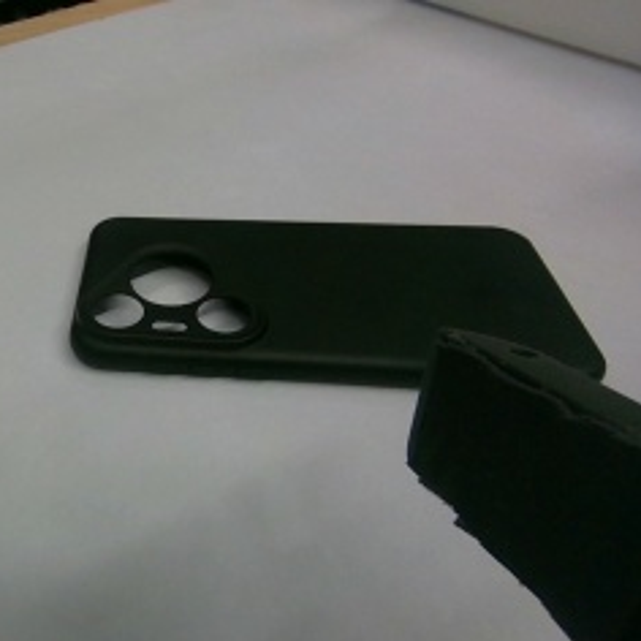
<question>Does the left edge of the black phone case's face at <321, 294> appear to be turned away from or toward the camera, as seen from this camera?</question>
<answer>Toward the camera.</answer>
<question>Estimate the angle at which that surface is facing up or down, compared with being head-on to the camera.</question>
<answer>48 deg up.</answer>
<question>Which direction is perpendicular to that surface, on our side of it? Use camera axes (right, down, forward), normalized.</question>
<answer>x=0.21, y=-0.70, z=-0.68</answer>
